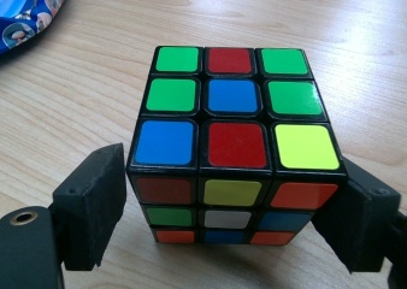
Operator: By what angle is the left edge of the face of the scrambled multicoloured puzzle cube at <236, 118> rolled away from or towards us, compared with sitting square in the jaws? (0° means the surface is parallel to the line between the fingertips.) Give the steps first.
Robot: Normal (right, down, forward): [0.05, -0.58, -0.81]
Line between the fingertips: [1.00, 0.01, 0.06]
Result: 0 degrees
